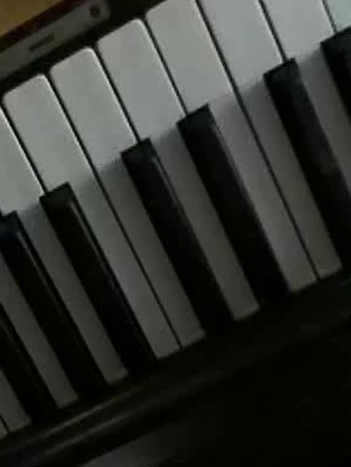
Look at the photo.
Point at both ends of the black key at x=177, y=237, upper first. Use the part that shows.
x=134, y=144 and x=218, y=329
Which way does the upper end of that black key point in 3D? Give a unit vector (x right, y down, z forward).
(-0.41, -0.89, -0.21)
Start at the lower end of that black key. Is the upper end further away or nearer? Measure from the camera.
Nearer
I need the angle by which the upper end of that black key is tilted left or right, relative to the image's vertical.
Left by 24 degrees
